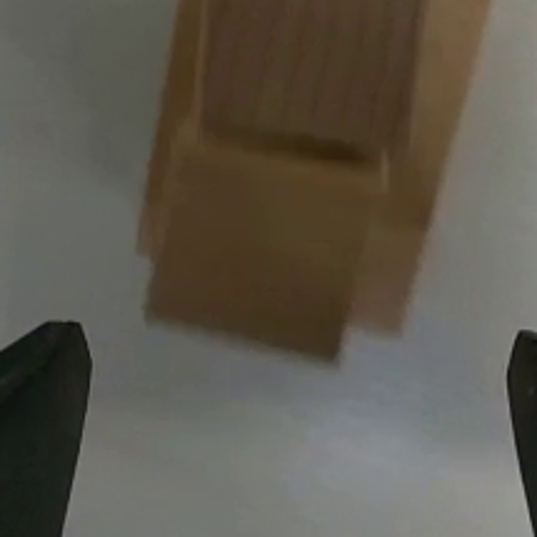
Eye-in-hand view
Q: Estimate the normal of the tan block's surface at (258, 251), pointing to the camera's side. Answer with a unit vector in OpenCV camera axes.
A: [-0.12, 0.37, -0.92]
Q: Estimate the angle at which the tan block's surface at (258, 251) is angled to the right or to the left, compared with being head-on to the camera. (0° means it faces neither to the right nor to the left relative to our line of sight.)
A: to the left by 8°
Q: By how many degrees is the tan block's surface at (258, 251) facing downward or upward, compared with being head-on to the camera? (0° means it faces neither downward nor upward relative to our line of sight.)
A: downward by 21°
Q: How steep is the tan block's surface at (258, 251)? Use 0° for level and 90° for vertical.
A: 1°
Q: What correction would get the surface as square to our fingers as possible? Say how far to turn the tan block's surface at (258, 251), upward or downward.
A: turn it downward by 30°
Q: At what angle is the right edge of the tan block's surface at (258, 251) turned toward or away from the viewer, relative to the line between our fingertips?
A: toward the viewer by 5°
